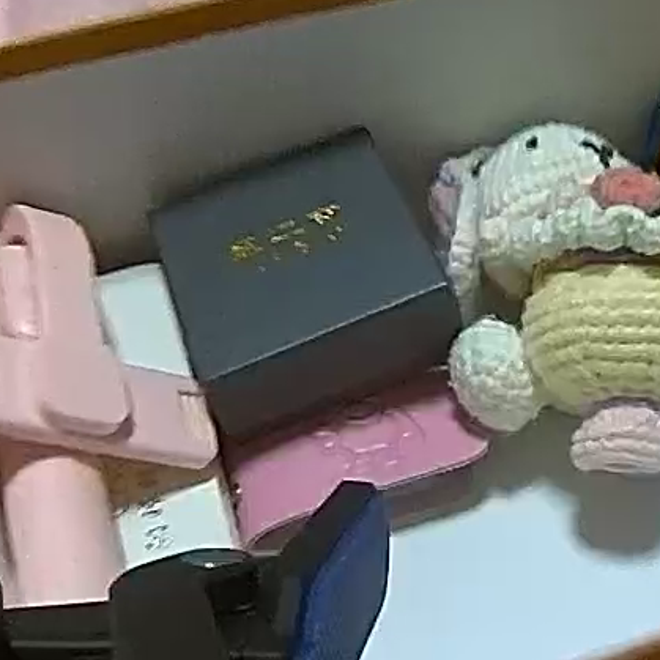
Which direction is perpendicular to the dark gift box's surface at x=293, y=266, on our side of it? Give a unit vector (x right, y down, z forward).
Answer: x=-0.22, y=-0.59, z=-0.78
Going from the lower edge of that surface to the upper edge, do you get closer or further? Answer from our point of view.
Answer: further
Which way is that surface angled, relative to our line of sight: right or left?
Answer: left
